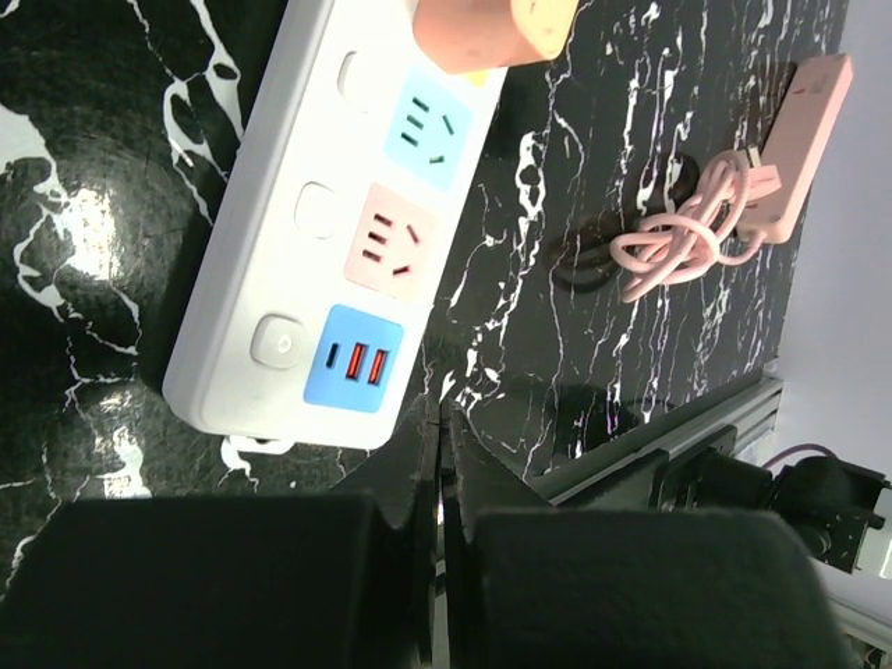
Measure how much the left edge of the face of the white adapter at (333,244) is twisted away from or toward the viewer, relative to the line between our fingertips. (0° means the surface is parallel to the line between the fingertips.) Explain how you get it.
Normal (right, down, forward): [0.69, 0.20, -0.69]
Line between the fingertips: [1.00, 0.01, 0.00]
Result: 44 degrees toward

